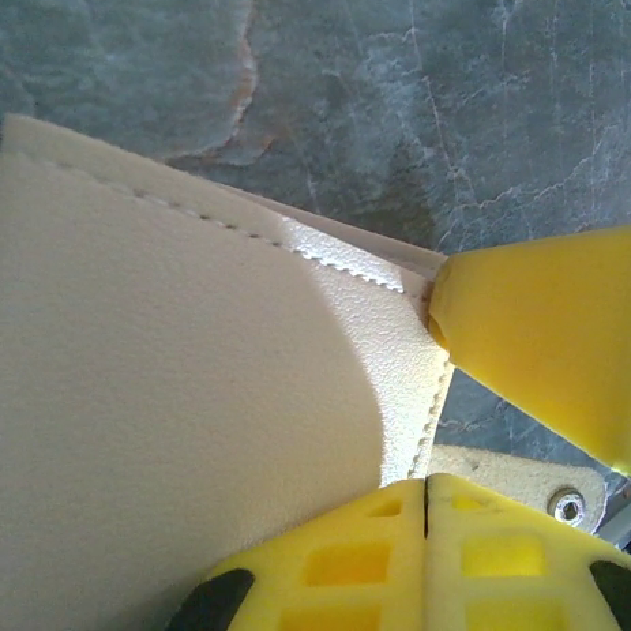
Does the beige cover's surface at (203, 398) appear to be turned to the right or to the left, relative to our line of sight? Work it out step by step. Normal (right, down, forward): [0.47, 0.12, -0.87]
Result: To the right.
